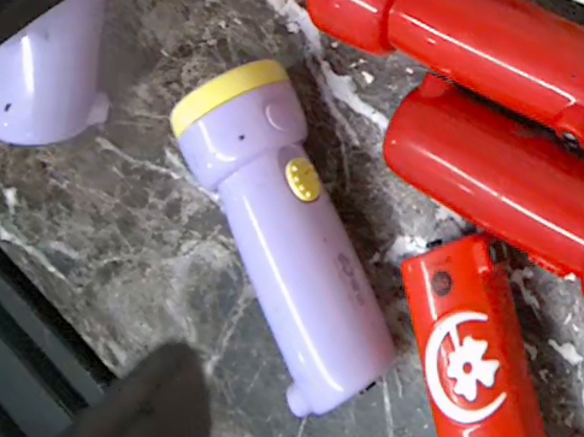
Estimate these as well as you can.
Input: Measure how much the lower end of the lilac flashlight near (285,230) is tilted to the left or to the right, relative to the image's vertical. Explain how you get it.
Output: Ends: lower (354,395); upper (221,75)
Result: 23° to the right.
